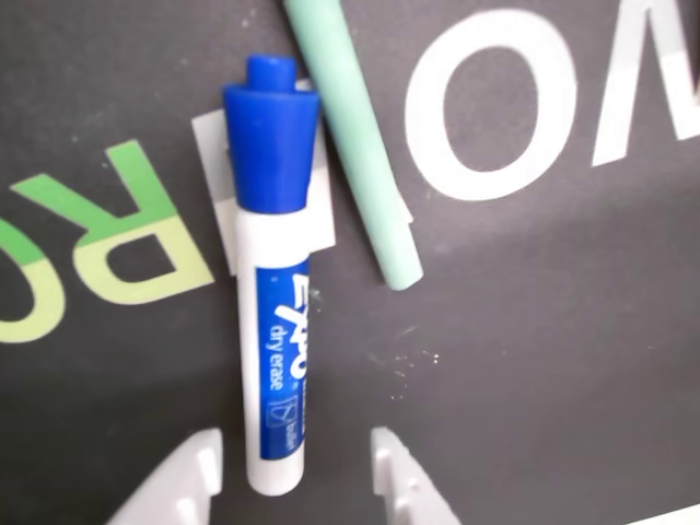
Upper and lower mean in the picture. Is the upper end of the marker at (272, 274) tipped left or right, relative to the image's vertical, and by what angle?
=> Left by 1 deg.
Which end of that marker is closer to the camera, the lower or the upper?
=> Upper.
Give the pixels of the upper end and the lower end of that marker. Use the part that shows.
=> (266, 56) and (276, 495)
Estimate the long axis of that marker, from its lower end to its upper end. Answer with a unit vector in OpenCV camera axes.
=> x=0.07, y=-0.89, z=-0.45
